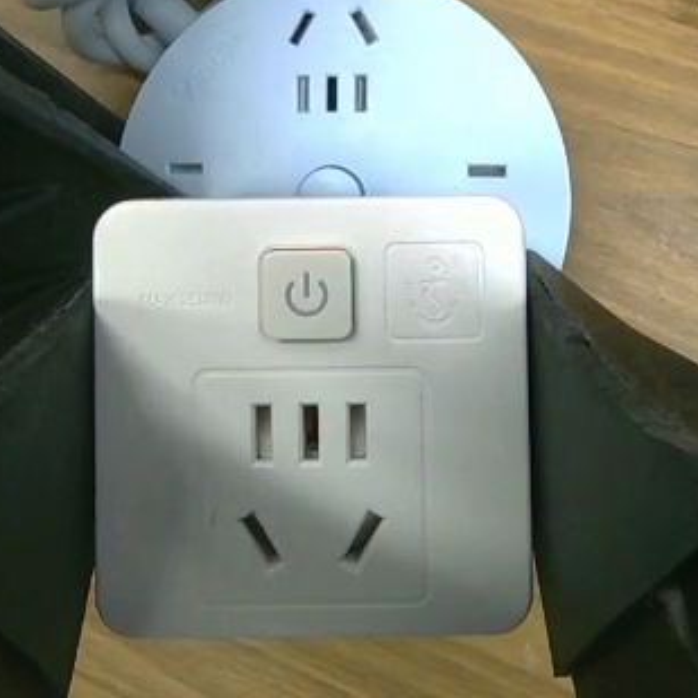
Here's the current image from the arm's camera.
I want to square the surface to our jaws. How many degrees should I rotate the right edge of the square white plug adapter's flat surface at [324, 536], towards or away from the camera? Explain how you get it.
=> Normal (right, down, forward): [-0.01, 0.11, -0.99]
Line between the fingertips: [1.00, -0.01, -0.01]
Result: 0 degrees
